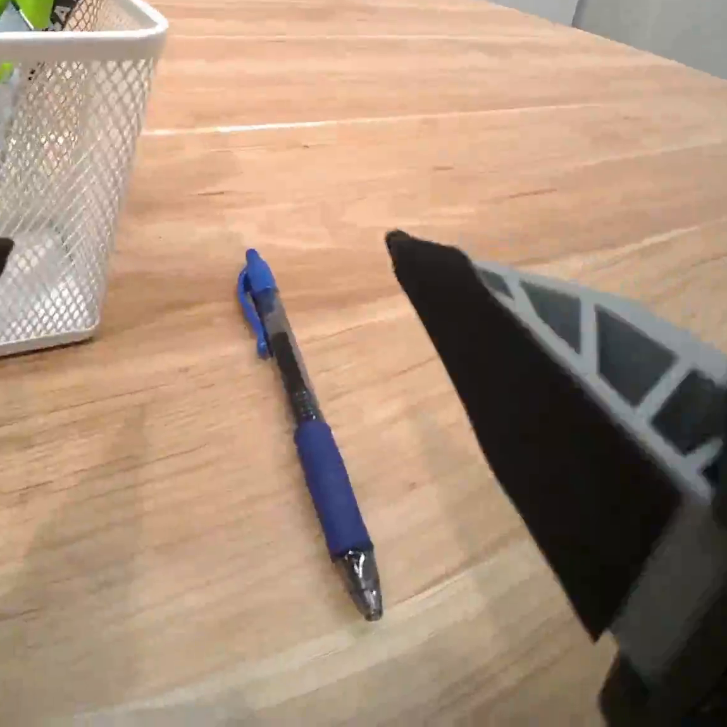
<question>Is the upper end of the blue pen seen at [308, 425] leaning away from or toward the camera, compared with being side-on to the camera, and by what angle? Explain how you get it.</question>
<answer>Ends: upper [246, 251]; lower [378, 619]
Axis, lower to upper (right, down, forward): [-0.34, -0.68, 0.64]
Result: away by 41 degrees</answer>
